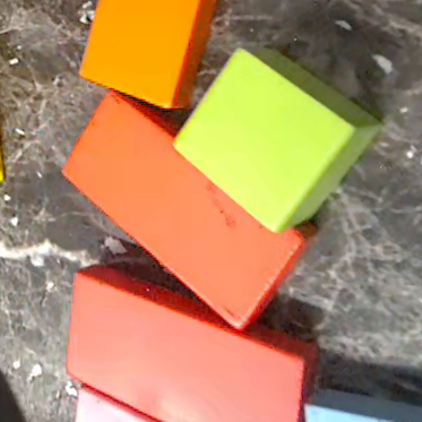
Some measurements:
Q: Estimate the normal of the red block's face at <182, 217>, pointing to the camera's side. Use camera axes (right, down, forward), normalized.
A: (-0.33, 0.12, -0.94)
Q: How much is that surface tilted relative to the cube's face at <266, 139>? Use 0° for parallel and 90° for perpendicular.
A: 1°
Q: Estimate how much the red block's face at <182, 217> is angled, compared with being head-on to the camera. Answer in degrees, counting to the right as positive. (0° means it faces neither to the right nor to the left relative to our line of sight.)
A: -21
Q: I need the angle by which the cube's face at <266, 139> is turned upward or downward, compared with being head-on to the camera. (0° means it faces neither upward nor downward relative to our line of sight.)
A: 4° downward
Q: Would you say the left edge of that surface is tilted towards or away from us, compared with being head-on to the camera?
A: away from us
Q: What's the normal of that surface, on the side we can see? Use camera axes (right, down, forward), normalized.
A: (-0.31, 0.13, -0.94)
